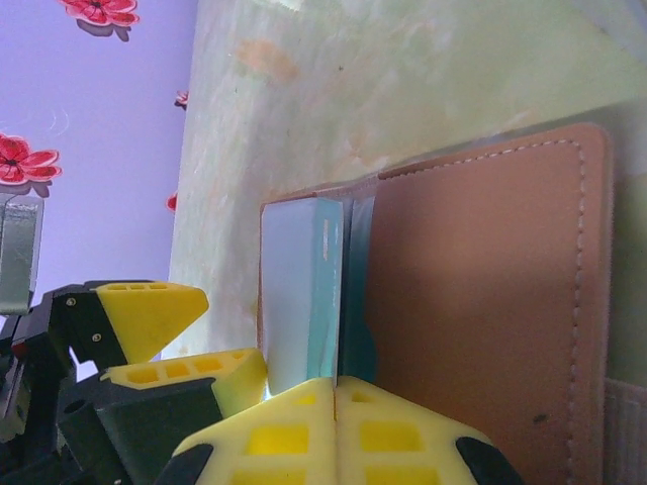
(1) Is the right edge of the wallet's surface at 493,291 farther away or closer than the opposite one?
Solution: Closer.
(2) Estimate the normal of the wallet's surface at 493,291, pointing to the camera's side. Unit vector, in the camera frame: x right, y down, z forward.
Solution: (-0.85, -0.11, -0.52)
